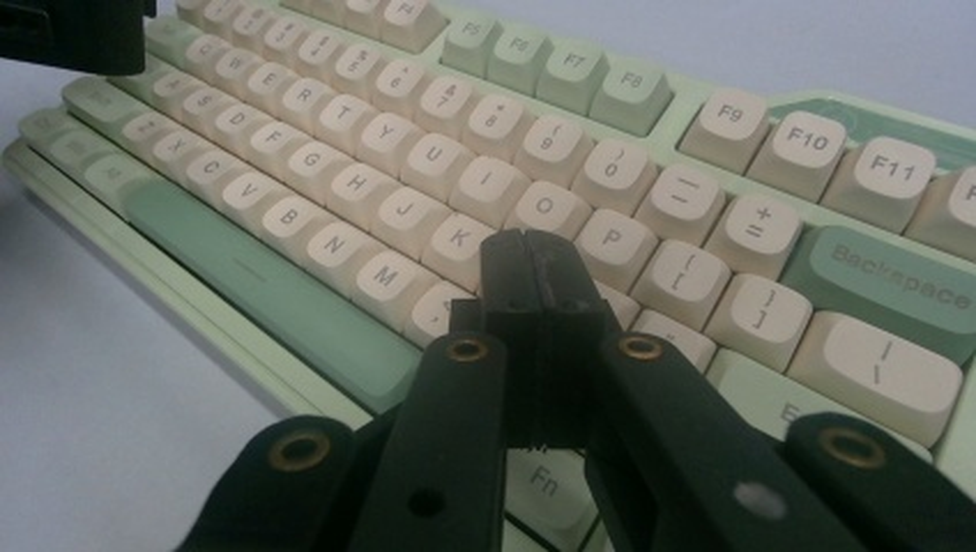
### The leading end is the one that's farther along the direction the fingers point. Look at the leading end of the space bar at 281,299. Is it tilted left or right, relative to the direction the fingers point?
Left

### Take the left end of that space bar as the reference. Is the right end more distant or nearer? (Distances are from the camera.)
Nearer

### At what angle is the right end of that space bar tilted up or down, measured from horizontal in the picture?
Down by 37°

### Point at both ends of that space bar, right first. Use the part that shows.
406,392 and 134,189

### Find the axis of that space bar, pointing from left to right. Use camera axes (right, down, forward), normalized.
x=0.80, y=0.46, z=-0.38

